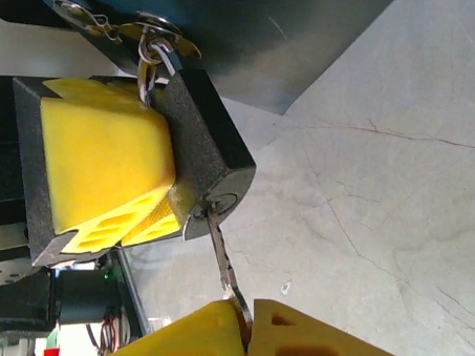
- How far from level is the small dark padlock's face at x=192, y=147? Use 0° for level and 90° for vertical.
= 15°.
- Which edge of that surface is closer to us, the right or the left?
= Right.
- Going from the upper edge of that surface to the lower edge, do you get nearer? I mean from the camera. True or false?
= False.
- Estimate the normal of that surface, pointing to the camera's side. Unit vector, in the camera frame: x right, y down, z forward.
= x=-0.78, y=0.12, z=-0.62
